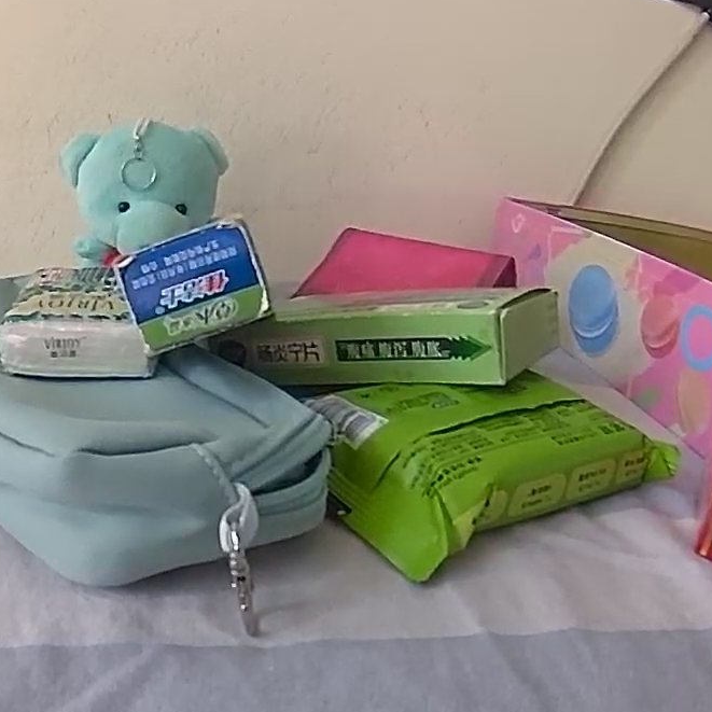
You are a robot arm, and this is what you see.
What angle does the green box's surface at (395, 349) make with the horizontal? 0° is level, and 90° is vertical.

86 deg

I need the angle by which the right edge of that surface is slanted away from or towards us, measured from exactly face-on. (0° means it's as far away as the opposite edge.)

24 deg towards

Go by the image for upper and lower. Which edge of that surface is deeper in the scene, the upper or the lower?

lower

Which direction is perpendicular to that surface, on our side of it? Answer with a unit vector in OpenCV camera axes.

x=-0.45, y=0.19, z=-0.87

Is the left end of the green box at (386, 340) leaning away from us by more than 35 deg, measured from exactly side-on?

nope

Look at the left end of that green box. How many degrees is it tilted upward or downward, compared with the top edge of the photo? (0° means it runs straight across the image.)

3 deg down

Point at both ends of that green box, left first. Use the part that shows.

(212, 354) and (560, 335)

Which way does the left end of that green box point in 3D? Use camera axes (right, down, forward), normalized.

x=-0.91, y=0.06, z=0.41

